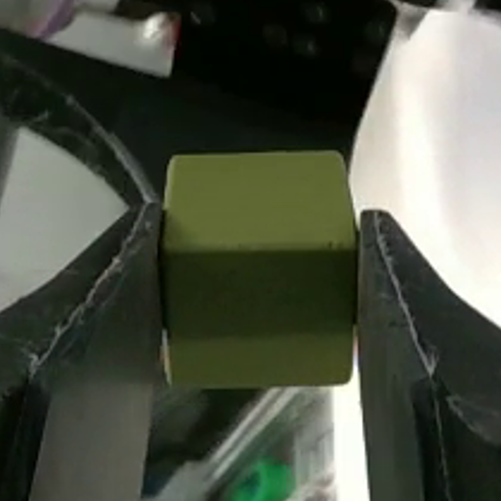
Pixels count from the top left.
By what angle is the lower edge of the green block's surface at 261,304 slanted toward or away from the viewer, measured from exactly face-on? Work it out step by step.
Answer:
Normal (right, down, forward): [-0.02, 0.58, -0.81]
Result: 39 deg away from the viewer
